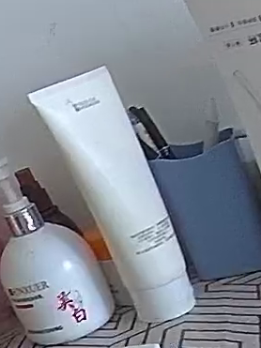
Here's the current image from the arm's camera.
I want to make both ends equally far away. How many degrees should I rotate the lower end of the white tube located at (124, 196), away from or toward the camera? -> turn it 7 degrees toward the camera
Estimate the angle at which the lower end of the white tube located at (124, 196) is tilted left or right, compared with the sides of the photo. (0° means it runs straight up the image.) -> 24 degrees right
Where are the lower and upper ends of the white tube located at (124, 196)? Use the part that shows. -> (173, 318) and (66, 79)
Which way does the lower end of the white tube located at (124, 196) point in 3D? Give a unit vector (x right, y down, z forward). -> x=0.37, y=0.93, z=0.09
